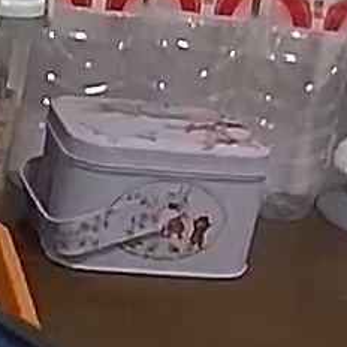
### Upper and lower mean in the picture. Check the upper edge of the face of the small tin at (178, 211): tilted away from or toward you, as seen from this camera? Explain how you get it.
Normal (right, down, forward): (0.33, 0.28, -0.90)
Result: Toward.

